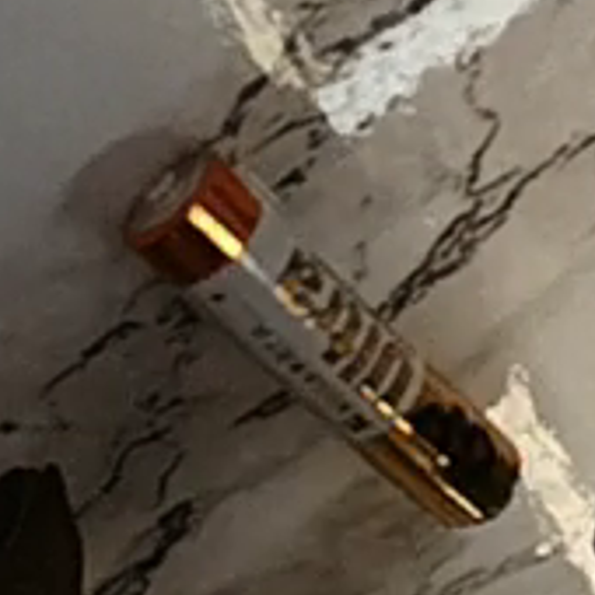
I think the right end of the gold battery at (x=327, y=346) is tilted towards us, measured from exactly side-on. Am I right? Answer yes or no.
no
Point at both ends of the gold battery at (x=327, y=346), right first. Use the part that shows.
(x=502, y=509) and (x=158, y=177)
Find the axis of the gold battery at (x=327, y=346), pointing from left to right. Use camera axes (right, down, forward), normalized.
(0.63, 0.63, 0.45)
